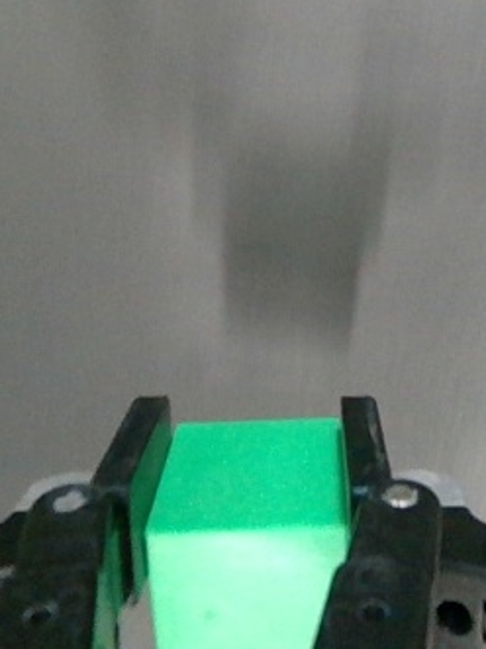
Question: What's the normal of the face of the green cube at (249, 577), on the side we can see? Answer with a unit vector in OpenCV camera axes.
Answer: (-0.07, 0.35, -0.94)

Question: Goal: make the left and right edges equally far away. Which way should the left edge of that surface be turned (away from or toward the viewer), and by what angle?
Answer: Turn it 4° toward the viewer.

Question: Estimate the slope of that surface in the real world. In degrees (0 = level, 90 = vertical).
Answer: 14°.

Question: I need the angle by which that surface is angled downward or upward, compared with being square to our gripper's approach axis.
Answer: 5° down.

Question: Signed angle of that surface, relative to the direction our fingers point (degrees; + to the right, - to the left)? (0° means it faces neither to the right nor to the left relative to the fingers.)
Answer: 1

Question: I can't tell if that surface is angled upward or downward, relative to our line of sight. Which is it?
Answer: Down.

